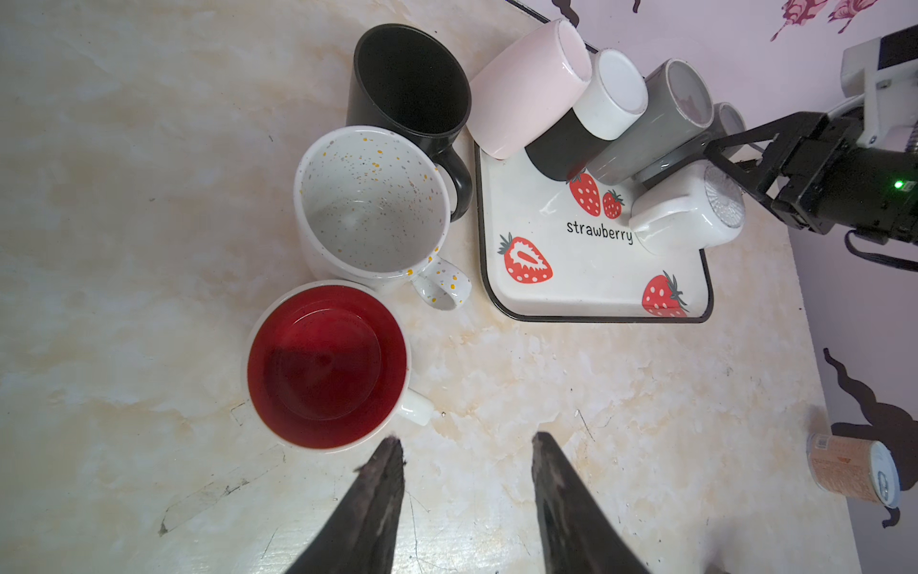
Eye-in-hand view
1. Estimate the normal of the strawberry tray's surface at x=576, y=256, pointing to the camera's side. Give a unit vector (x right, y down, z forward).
[0.39, -0.20, -0.90]
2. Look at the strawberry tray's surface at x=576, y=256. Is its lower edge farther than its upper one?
No
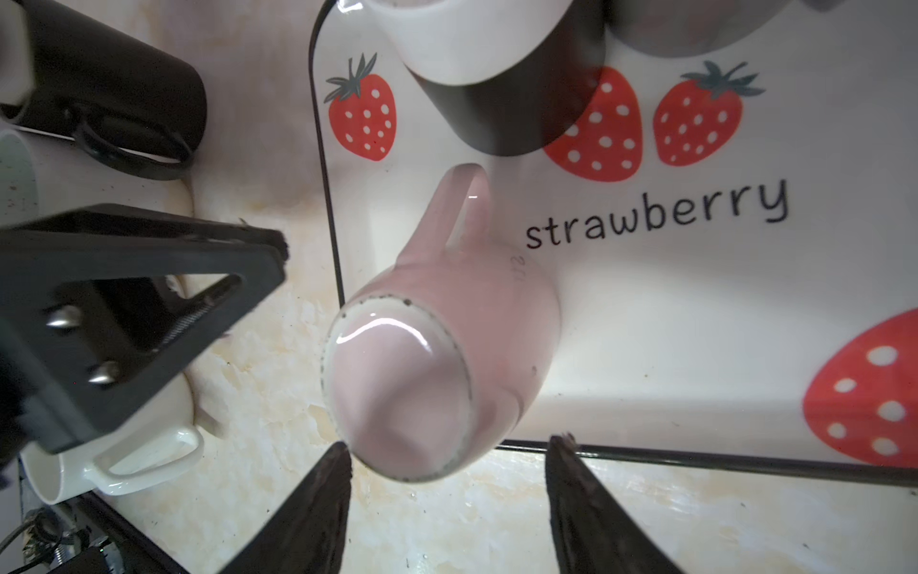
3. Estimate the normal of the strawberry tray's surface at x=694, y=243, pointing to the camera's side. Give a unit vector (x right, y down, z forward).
[-0.35, 0.11, -0.93]
